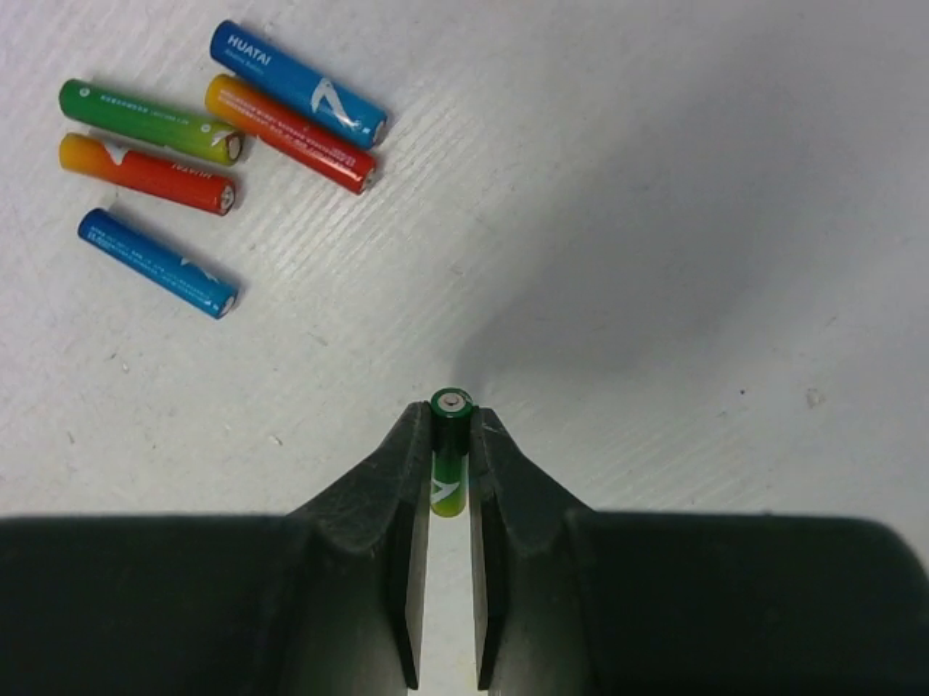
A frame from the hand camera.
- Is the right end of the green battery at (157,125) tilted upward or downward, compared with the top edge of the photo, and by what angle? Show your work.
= Ends: right (241,149); left (59,96)
Result: Down by 16 degrees.
